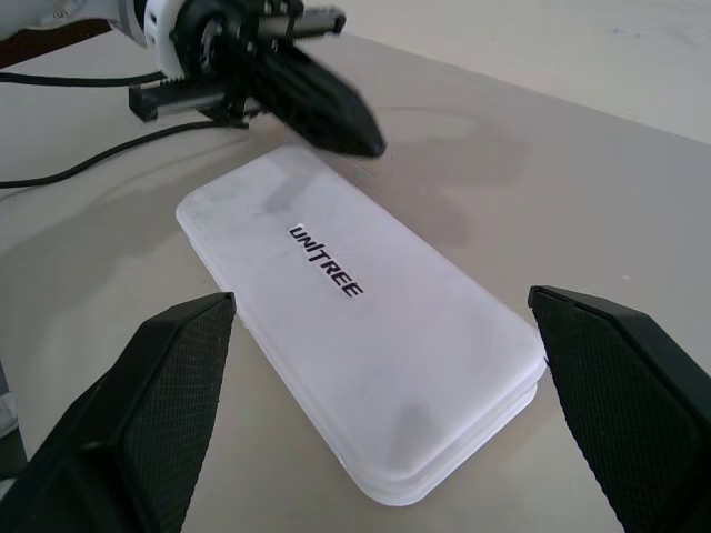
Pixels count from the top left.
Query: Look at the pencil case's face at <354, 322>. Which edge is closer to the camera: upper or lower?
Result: Lower.
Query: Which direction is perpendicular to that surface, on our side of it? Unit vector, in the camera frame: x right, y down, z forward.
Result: x=-0.14, y=-0.66, z=-0.74
